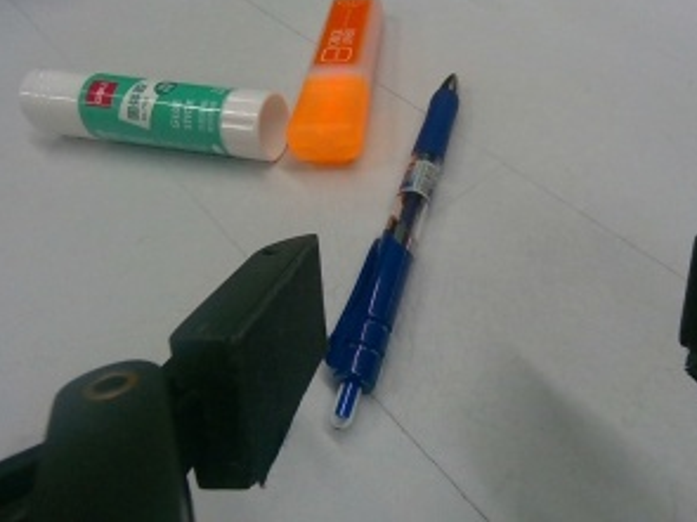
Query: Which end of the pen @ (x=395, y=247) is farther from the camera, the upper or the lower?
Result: upper
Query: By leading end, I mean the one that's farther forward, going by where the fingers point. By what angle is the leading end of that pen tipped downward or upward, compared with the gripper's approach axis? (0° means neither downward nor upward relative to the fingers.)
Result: up by 34 deg
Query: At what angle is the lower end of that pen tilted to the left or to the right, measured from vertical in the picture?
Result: left by 20 deg
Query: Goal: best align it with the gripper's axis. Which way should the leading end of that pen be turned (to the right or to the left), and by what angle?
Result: turn it left by 14 deg
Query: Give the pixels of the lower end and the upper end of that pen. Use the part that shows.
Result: (x=332, y=425) and (x=456, y=76)
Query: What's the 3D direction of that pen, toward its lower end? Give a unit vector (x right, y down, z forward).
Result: (-0.32, 0.80, -0.51)
